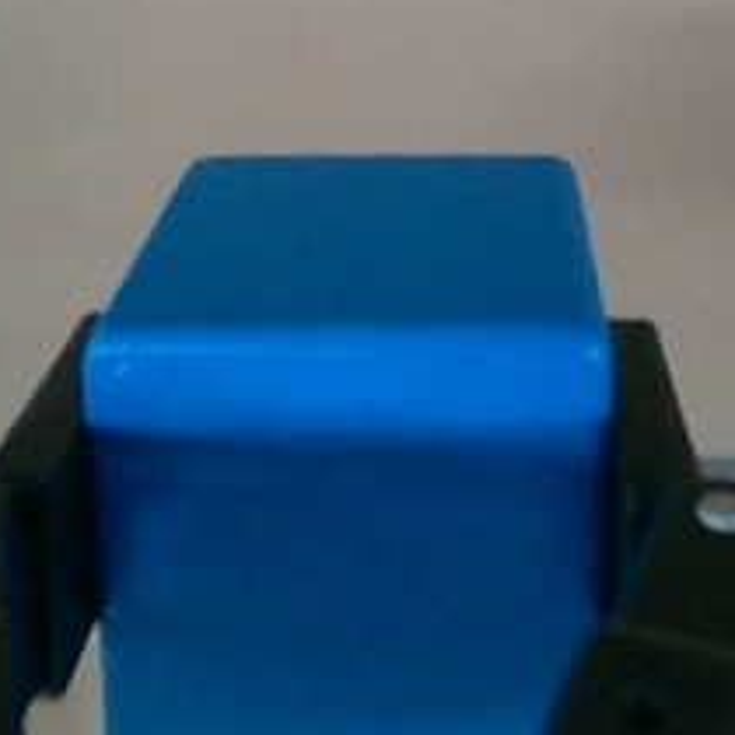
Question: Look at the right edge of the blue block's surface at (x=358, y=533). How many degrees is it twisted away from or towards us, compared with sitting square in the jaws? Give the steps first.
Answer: Normal (right, down, forward): [-0.07, 0.43, -0.90]
Line between the fingertips: [1.00, 0.00, -0.07]
Result: 0°

